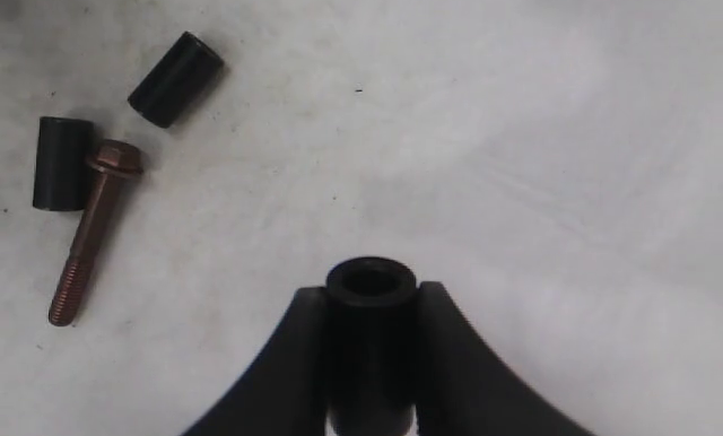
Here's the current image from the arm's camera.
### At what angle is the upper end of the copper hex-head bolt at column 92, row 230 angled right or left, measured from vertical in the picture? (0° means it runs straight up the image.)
right by 19 deg

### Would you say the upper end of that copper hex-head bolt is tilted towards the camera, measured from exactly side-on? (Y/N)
Y

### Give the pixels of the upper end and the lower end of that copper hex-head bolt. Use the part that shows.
column 123, row 142 and column 58, row 326

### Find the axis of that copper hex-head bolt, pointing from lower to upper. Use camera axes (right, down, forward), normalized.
x=0.39, y=-0.88, z=-0.27

